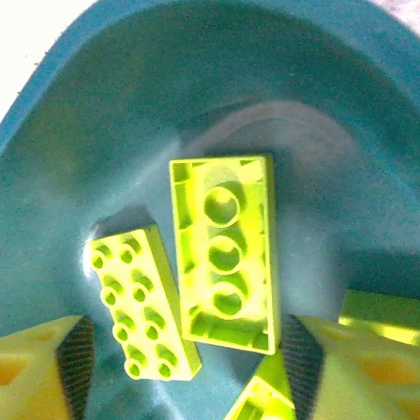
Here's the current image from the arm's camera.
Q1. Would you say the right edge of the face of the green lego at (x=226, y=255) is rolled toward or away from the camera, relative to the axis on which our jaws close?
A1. Toward

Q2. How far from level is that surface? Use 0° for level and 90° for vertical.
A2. 2 degrees

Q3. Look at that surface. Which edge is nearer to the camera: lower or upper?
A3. Upper

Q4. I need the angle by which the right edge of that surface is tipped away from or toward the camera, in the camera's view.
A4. 23 degrees toward

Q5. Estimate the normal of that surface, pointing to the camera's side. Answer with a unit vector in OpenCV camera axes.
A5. x=-0.41, y=0.23, z=-0.88

